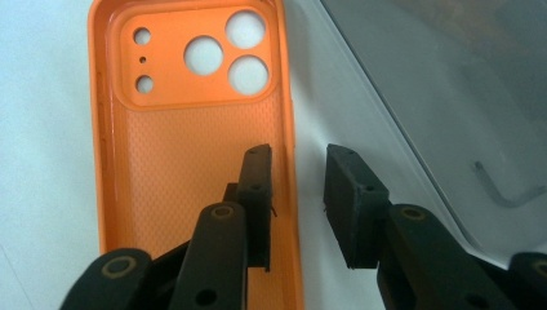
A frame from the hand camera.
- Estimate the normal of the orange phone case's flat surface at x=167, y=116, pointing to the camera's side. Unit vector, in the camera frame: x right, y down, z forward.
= [-0.01, -0.01, -1.00]
